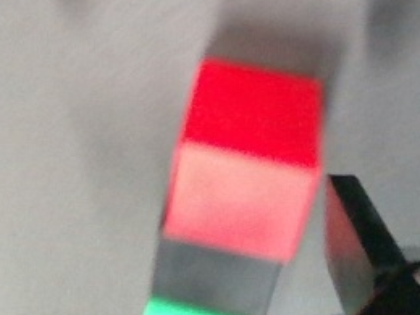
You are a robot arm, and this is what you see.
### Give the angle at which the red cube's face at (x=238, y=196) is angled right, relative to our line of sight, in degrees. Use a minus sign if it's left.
-9

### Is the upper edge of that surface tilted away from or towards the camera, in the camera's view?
towards

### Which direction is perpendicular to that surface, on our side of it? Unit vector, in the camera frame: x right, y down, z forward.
x=-0.15, y=0.64, z=-0.75

